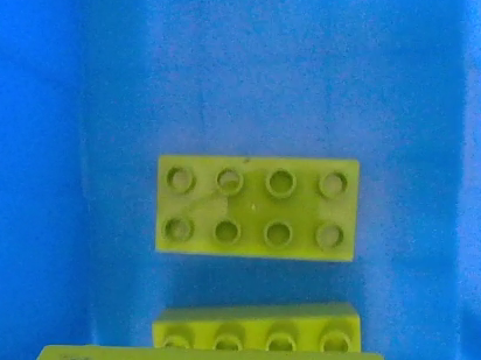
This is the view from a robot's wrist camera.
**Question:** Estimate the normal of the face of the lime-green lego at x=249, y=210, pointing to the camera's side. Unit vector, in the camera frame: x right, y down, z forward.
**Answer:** [-0.06, -0.05, -1.00]

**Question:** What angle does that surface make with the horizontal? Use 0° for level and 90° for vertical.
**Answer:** 1°.

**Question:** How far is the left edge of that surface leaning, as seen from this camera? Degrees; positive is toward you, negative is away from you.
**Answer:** -2

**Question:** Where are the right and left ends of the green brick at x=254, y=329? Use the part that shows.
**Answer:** x=360, y=329 and x=153, y=328

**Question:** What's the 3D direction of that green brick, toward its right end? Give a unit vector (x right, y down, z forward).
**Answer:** [1.00, -0.01, 0.01]

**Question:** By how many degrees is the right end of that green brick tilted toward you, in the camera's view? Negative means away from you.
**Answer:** -2

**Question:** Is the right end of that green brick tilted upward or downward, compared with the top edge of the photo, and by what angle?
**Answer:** 0°.

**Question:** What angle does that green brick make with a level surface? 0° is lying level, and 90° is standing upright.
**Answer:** 4°.

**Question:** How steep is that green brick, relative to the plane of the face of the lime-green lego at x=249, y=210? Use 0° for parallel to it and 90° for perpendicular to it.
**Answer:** 4°.

